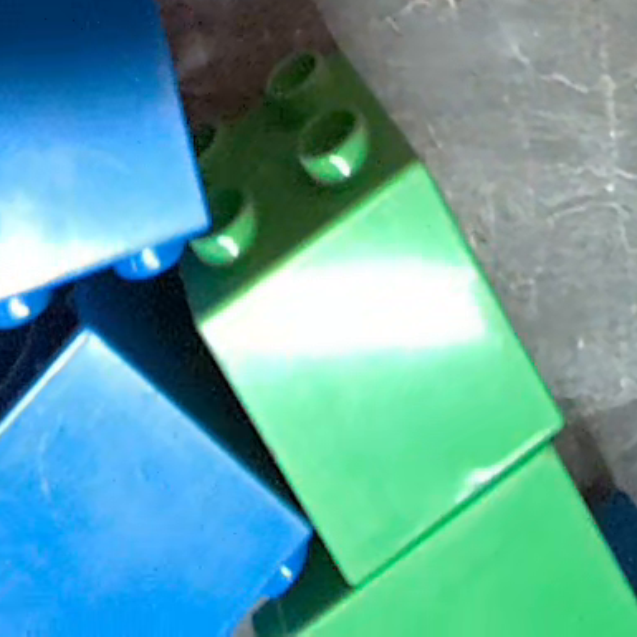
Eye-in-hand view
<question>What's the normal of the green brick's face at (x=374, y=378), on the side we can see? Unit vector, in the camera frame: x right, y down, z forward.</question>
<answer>(0.28, 0.53, -0.80)</answer>
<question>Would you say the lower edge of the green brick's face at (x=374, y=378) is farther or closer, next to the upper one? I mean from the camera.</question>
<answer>farther</answer>
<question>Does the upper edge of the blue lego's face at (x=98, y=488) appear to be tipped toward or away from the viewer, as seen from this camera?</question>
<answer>toward</answer>
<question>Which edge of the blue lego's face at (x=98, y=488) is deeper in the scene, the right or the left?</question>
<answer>right</answer>
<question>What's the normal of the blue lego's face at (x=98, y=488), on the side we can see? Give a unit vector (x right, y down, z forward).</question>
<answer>(0.27, 0.54, -0.79)</answer>
